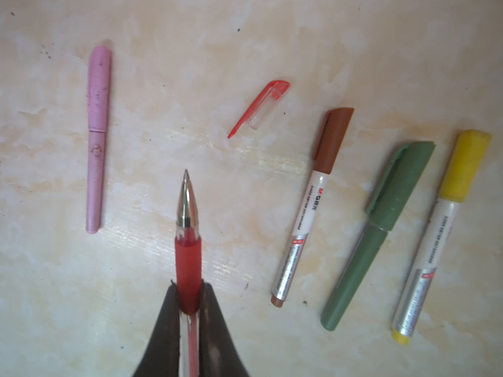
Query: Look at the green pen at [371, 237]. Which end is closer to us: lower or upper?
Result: Upper
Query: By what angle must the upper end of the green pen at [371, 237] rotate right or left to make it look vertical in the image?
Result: Turn it left by 26°
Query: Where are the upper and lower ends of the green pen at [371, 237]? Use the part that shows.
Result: [419, 139] and [327, 329]
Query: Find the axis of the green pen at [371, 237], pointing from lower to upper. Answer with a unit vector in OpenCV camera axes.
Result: [0.35, -0.92, -0.18]
